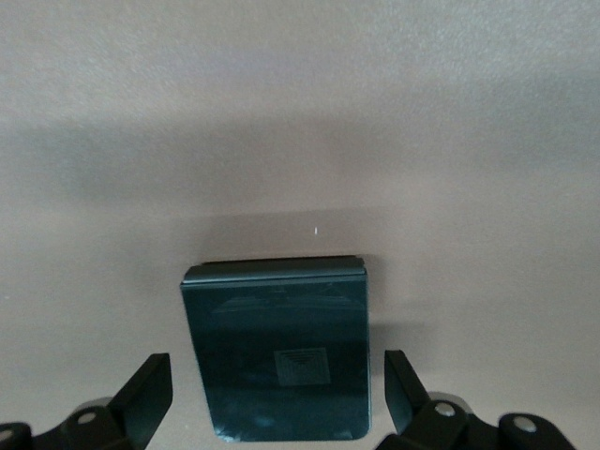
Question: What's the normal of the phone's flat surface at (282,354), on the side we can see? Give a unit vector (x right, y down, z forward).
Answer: (-0.04, 0.32, -0.95)

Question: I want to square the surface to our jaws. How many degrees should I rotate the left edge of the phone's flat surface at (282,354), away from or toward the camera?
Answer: Turn it toward the camera by 3 degrees.

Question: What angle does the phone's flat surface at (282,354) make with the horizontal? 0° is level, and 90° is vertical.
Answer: 1 degree.

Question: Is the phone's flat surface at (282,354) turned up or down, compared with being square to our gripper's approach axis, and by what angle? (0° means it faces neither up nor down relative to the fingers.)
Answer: Down by 12 degrees.

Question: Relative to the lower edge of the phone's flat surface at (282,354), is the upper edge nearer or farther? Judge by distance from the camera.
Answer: Nearer.

